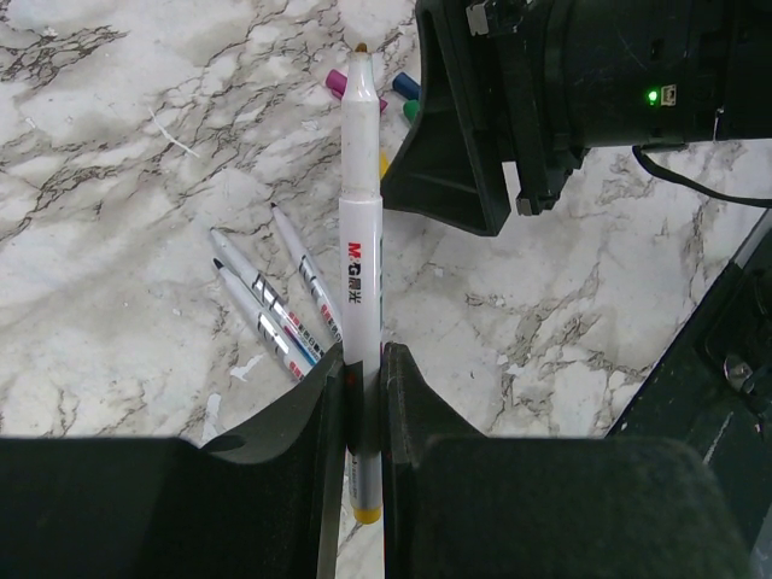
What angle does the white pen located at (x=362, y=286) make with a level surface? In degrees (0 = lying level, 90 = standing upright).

36°

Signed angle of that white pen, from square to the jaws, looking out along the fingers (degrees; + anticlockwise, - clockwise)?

-1

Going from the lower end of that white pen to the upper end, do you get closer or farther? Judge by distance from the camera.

Closer

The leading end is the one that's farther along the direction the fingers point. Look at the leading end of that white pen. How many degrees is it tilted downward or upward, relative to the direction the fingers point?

Upward by 60°

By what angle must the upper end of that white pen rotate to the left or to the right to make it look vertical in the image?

0°

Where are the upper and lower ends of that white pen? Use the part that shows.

(x=360, y=45) and (x=364, y=523)

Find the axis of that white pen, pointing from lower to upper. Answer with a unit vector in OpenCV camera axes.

(0.01, -0.94, -0.33)

